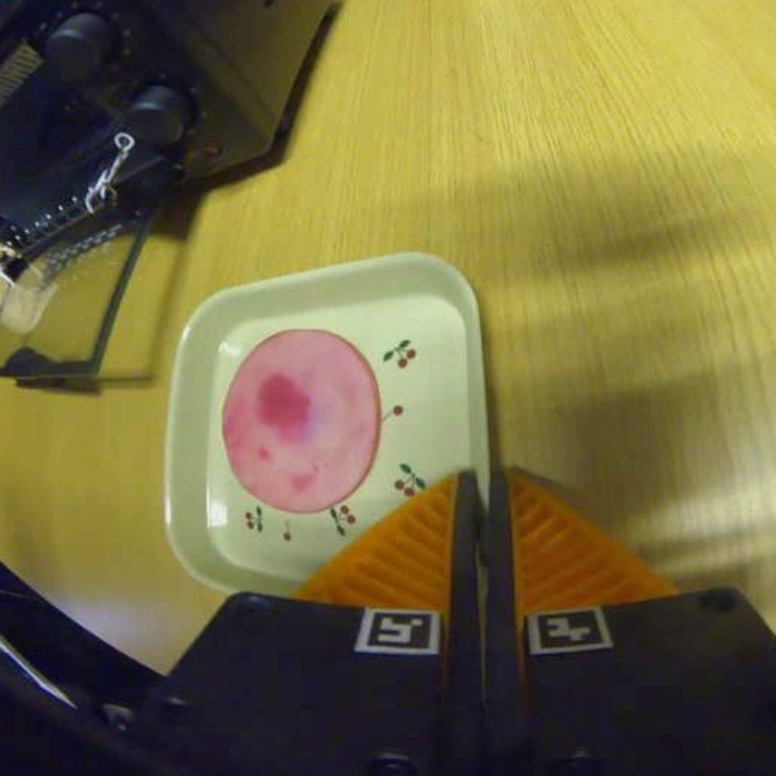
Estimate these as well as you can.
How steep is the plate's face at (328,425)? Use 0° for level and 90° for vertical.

2 degrees.

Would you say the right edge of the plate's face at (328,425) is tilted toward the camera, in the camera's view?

Yes.

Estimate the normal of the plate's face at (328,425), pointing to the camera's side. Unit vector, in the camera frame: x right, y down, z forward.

(-0.44, -0.17, -0.88)

